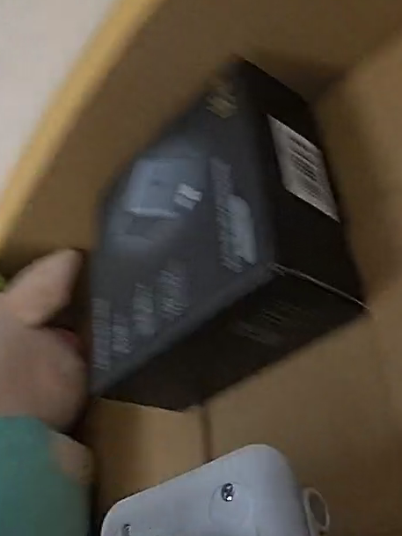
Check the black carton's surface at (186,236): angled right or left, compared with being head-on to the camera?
left
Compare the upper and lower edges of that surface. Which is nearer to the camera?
lower
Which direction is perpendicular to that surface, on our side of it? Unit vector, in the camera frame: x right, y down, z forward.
[-0.77, -0.30, -0.56]
